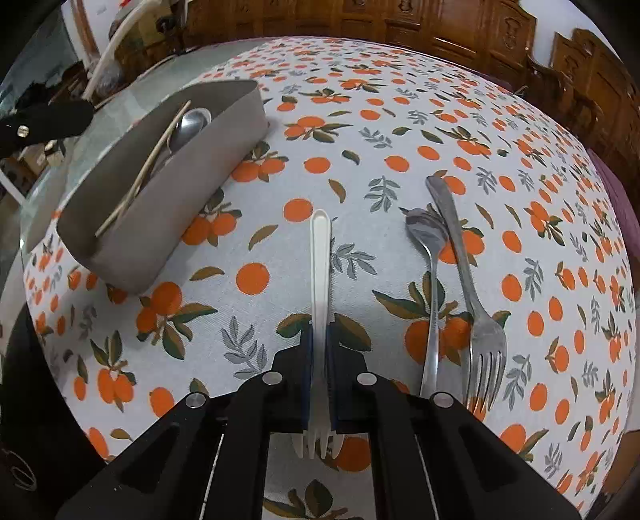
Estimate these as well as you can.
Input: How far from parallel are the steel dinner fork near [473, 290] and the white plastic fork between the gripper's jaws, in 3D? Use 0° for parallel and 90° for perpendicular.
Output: 3°.
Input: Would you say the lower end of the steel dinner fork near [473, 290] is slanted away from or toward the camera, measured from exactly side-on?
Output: Toward the camera.
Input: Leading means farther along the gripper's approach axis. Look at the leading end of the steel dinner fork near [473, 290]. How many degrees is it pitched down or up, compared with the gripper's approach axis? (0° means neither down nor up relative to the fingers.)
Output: Up by 45°.
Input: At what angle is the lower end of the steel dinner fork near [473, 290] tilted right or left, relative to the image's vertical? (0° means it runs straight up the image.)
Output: Right by 14°.
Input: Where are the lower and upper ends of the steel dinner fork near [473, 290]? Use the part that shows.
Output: [491, 409] and [431, 175]
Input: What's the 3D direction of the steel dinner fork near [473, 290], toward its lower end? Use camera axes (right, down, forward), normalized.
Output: x=-0.01, y=0.84, z=-0.54
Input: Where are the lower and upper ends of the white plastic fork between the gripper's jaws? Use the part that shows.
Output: [318, 458] and [320, 209]
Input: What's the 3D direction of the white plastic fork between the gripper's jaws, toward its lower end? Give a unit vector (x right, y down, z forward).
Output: x=0.00, y=0.87, z=-0.49
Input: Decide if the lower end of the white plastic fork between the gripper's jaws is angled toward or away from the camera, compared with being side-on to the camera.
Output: Toward the camera.
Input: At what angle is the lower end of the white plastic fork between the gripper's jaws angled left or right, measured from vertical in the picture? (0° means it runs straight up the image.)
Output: 0°.
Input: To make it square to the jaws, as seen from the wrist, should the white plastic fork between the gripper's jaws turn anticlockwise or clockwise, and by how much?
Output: 0°.
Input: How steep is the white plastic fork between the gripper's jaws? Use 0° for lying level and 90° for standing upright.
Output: 2°.
